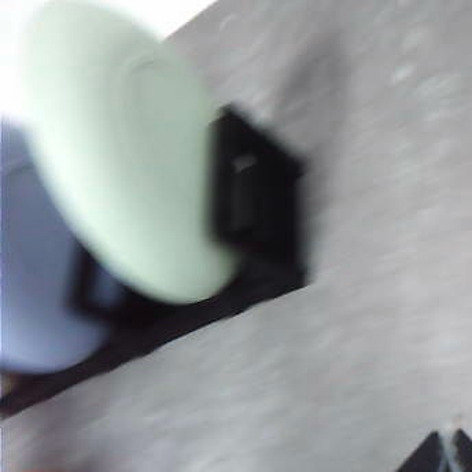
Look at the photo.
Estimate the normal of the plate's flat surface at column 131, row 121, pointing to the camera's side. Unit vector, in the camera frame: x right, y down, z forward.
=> x=0.76, y=-0.35, z=-0.54
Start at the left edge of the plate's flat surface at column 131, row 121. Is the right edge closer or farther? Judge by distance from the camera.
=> farther
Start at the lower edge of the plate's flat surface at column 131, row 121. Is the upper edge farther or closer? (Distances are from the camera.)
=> farther
